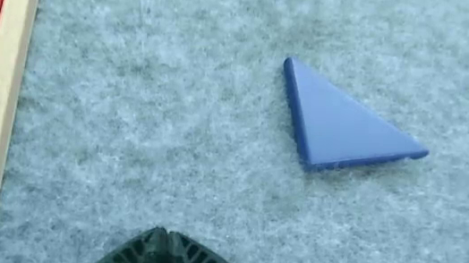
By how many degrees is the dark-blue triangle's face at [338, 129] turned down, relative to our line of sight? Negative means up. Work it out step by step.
Normal (right, down, forward): [0.12, -0.36, -0.92]
Result: -23
